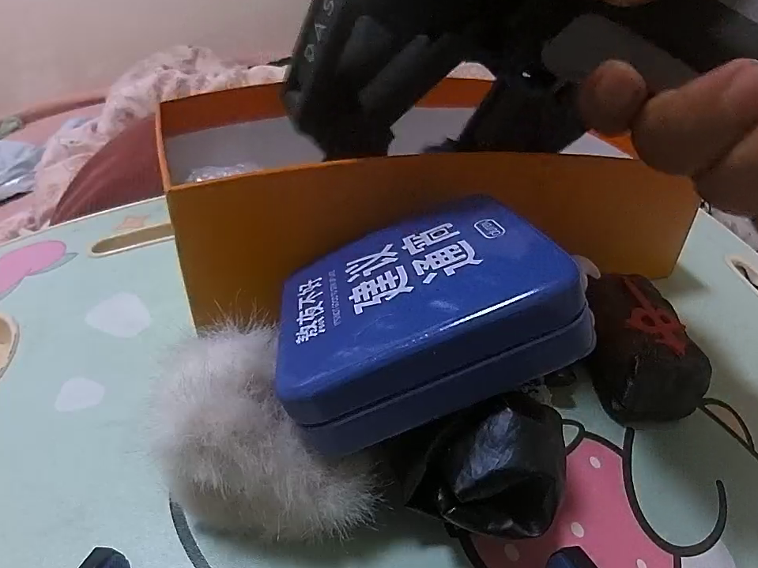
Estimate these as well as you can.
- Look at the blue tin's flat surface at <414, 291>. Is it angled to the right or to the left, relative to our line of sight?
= to the left
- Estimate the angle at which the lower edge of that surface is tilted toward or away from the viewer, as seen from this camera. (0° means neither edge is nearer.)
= 58° toward the viewer
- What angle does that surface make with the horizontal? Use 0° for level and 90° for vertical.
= 22°
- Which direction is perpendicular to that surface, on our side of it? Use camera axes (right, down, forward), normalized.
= [-0.31, -0.82, -0.47]
